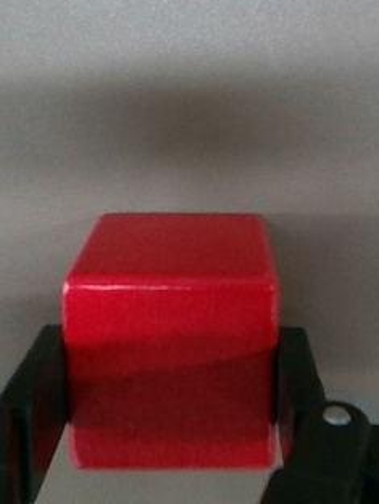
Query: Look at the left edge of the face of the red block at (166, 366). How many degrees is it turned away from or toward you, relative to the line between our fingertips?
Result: 0 degrees
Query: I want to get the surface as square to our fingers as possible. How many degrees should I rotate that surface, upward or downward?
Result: turn it 6 degrees up
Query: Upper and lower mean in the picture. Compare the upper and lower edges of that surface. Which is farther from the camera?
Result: lower
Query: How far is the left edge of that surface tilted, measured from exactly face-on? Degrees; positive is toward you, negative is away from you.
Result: -5
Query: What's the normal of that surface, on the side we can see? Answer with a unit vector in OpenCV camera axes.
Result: (-0.04, 0.38, -0.92)
